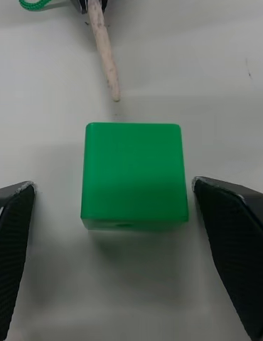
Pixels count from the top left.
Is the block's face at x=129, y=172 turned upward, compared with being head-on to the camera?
Yep.
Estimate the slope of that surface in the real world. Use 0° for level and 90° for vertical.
1 degree.
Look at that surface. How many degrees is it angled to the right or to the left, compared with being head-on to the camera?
Right by 6 degrees.
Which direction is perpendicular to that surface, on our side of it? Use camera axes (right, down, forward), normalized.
x=0.11, y=-0.34, z=-0.93
